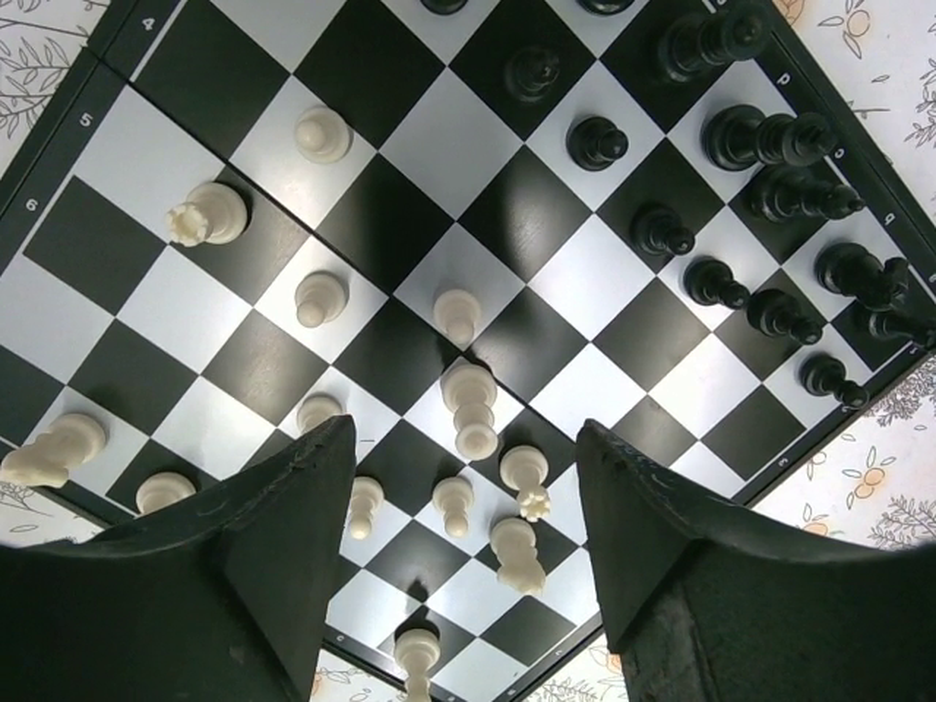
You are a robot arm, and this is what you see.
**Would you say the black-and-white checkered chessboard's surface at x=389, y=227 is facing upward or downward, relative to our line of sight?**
Downward.

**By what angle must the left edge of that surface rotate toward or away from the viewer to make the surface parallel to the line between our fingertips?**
Turn it 5° away from the viewer.

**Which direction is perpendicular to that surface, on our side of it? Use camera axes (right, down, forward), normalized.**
(0.08, 0.36, -0.93)

